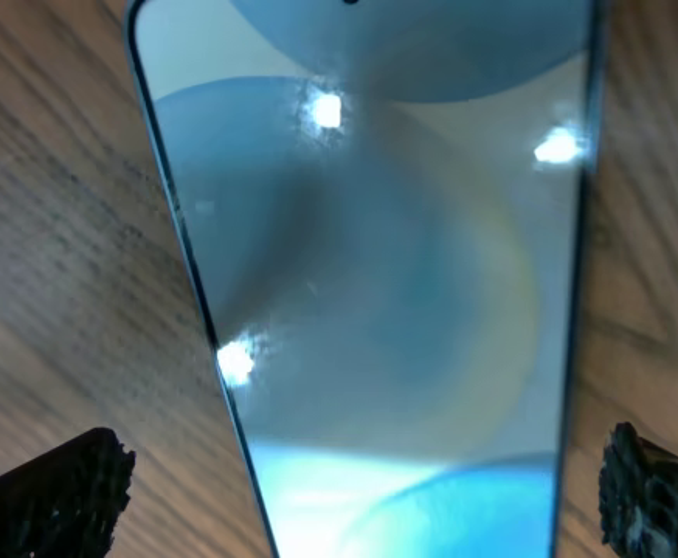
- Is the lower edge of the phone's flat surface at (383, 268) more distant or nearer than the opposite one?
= more distant
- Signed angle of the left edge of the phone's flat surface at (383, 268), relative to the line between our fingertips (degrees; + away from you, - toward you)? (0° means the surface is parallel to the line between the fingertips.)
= 3
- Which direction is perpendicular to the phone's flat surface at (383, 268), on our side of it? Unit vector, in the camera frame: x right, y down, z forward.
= (-0.11, 0.43, -0.90)
